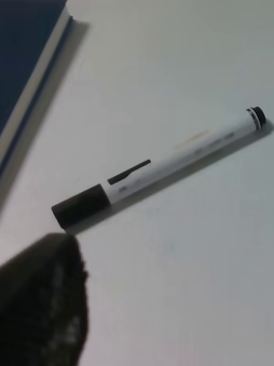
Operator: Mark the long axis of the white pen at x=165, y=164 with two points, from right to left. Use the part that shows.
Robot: x=264, y=114 and x=56, y=219
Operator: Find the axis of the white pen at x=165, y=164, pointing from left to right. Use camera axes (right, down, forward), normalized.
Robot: [0.89, -0.46, 0.05]
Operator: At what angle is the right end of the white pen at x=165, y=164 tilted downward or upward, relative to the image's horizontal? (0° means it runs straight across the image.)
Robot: 27° upward.
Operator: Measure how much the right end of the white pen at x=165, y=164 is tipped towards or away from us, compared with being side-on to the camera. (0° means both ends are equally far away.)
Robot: 6° away from us.
